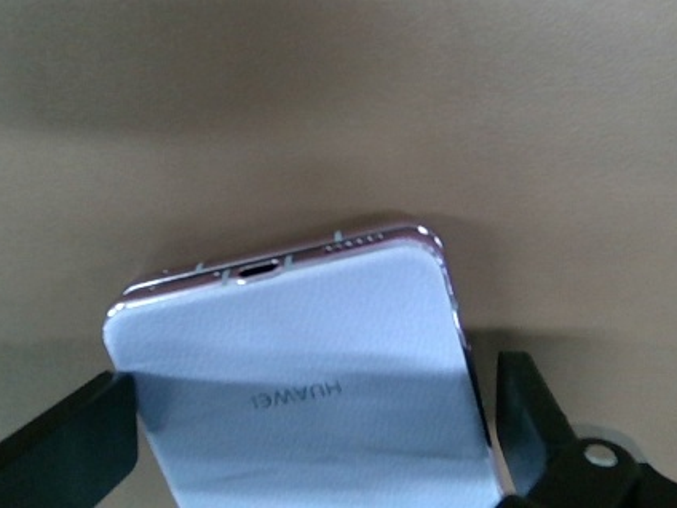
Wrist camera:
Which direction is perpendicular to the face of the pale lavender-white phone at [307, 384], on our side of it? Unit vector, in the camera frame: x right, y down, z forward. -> x=-0.03, y=0.41, z=-0.91
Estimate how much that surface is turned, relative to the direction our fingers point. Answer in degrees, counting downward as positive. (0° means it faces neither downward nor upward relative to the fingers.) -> 8
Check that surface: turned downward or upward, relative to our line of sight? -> Downward.
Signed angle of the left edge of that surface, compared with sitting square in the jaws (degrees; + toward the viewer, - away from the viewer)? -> 0
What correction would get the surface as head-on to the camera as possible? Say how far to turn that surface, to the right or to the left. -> Turn it to the right by 5 degrees.
